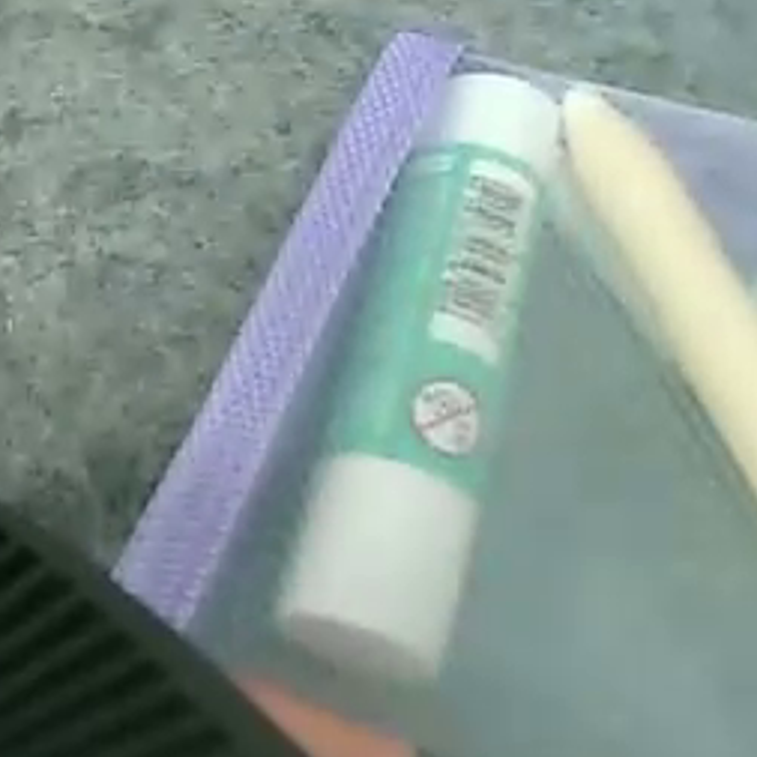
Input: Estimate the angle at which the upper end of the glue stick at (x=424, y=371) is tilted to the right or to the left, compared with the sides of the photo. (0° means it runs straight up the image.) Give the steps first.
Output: Ends: upper (x=506, y=76); lower (x=343, y=667)
Result: Right by 15 degrees.
